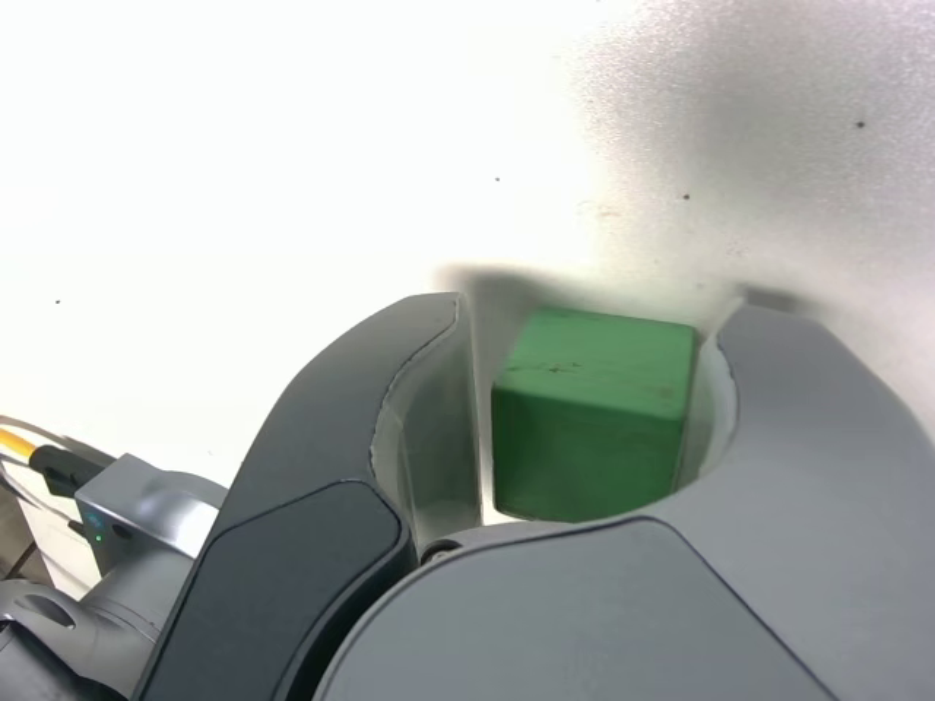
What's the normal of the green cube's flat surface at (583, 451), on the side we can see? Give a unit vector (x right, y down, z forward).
(-0.35, 0.41, -0.84)

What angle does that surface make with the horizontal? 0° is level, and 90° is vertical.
5°

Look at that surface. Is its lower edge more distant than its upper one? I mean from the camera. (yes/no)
Yes

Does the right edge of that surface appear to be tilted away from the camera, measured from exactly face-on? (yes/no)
No

